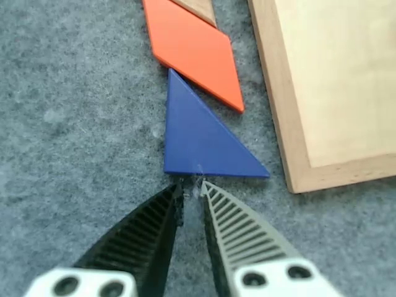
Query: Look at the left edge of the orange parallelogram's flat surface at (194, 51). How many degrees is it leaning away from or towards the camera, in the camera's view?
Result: away from the camera by 4 degrees
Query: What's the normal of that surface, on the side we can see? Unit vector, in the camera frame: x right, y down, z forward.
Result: (-0.06, -0.04, -1.00)
